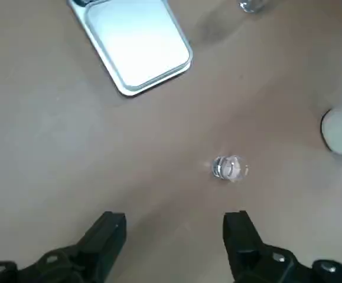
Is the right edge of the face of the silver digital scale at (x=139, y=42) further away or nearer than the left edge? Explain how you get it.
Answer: Normal (right, down, forward): x=0.30, y=0.00, z=-0.95
Result: Further away.
